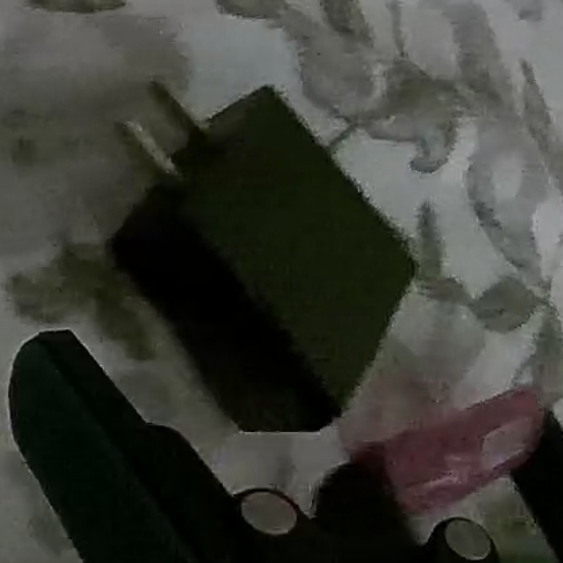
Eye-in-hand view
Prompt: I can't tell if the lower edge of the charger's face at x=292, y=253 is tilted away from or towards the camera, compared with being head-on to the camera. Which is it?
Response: towards

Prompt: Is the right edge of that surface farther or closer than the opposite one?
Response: farther

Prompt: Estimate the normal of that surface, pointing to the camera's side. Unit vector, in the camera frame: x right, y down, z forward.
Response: x=0.64, y=-0.14, z=-0.76

